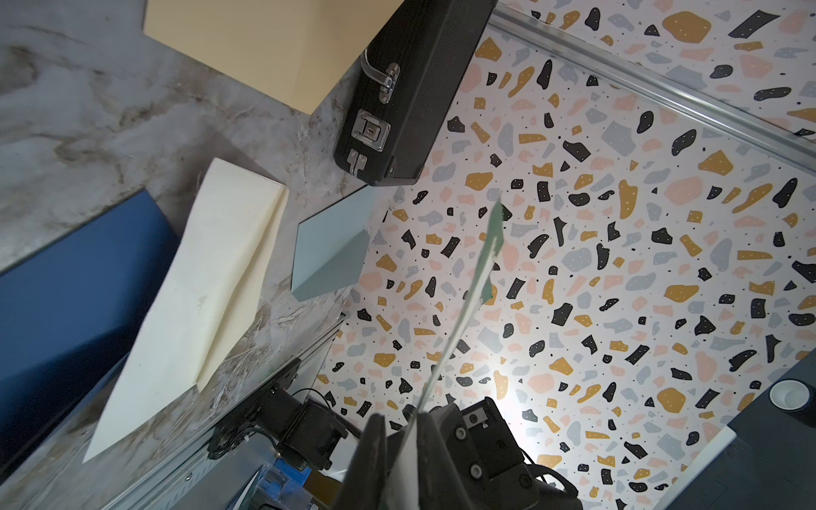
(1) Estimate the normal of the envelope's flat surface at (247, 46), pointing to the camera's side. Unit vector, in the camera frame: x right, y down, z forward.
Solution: [0.86, 0.48, -0.14]
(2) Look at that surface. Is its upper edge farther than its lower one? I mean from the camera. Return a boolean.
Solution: False
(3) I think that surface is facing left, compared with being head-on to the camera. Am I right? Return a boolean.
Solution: False
